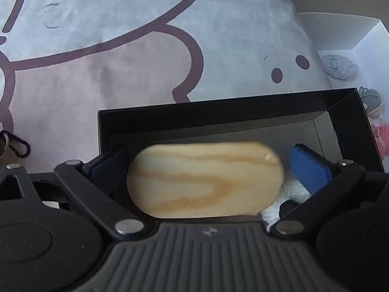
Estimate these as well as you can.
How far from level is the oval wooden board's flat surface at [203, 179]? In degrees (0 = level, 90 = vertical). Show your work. Normal (right, down, forward): x=-0.05, y=0.27, z=-0.96
Up: x=0.19, y=-0.25, z=-0.95
Result: 33°
